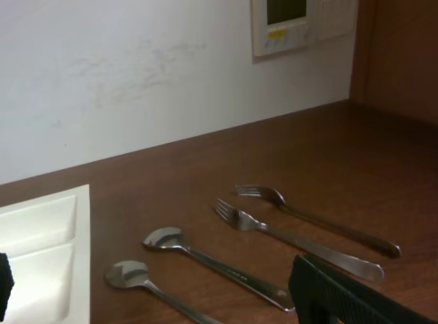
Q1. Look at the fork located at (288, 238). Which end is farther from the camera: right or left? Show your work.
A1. Ends: right (384, 276); left (214, 209)
Axis, left to right (right, down, forward): (0.82, 0.22, -0.53)
Result: left

